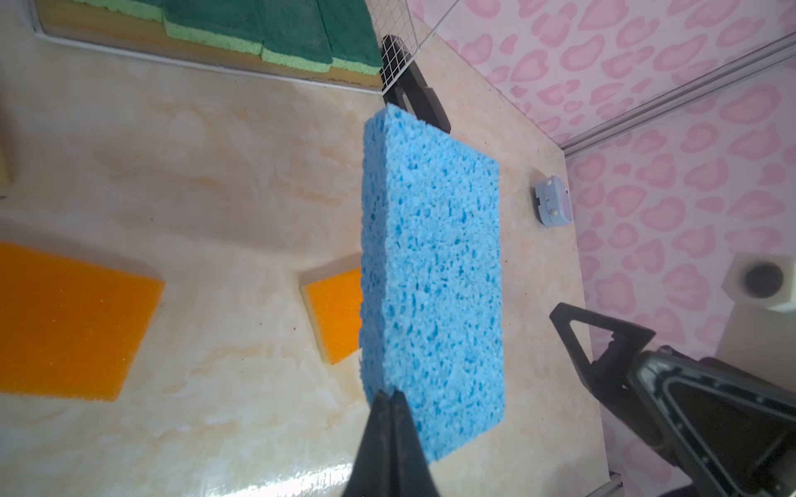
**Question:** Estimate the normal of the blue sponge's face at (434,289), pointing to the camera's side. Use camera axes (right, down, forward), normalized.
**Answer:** x=0.62, y=-0.11, z=-0.77

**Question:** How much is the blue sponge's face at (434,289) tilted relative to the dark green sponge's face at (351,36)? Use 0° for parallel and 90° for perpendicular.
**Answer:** 6°.

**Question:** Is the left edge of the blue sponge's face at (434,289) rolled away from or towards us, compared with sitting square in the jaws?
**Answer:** Towards.

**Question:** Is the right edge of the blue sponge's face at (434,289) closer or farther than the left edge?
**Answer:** Farther.

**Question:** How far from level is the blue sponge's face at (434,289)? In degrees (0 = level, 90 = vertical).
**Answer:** 5°.

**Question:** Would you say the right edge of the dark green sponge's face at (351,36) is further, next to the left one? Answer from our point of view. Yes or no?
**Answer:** Yes.

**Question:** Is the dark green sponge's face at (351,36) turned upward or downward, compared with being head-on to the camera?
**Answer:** Up.

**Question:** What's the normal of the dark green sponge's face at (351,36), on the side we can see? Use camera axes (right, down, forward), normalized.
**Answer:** x=0.60, y=-0.22, z=-0.77

